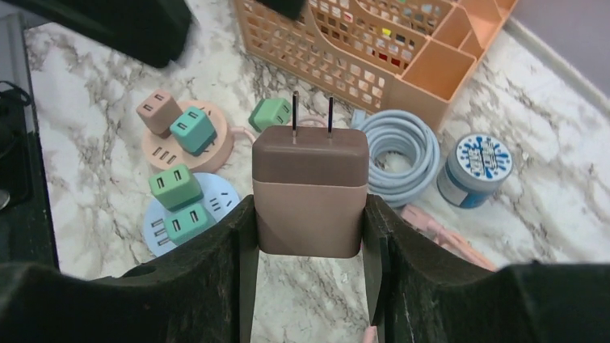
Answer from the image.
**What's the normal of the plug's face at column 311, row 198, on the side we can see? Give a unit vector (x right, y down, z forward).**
x=-0.08, y=0.40, z=-0.91

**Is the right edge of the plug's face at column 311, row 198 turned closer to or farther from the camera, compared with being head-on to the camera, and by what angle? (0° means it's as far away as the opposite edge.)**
closer by 4°

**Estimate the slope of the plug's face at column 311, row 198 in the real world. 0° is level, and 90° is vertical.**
51°

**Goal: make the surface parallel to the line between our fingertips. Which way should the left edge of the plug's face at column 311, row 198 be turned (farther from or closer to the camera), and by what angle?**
turn it closer to the camera by 2°

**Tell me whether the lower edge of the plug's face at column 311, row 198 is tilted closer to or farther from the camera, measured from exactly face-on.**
farther

